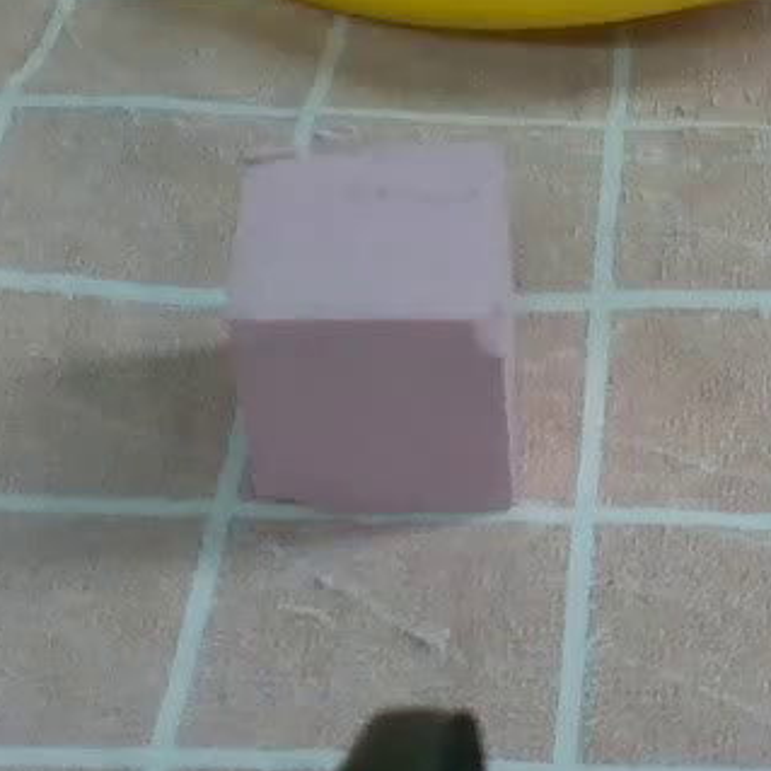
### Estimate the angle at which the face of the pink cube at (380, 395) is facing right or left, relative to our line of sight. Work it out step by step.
Normal (right, down, forward): [-0.10, 0.71, -0.70]
Result: 8 degrees left.

